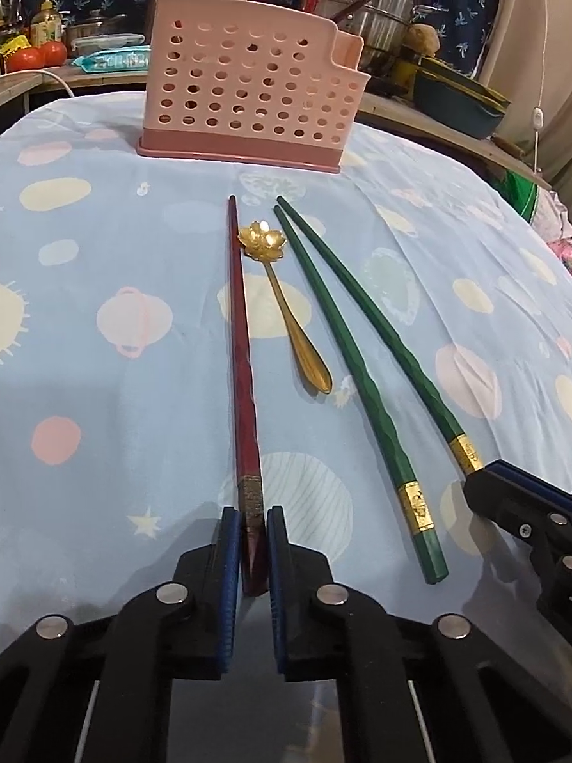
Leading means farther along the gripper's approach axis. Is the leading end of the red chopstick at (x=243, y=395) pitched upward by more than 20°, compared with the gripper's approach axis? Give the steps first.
Ends: upper (x=231, y=196); lower (x=257, y=595)
Axis, lower to upper (right, down, forward): (-0.11, -0.81, 0.58)
Fingers: (-0.09, -0.18, 0.98)
Result: Yes.

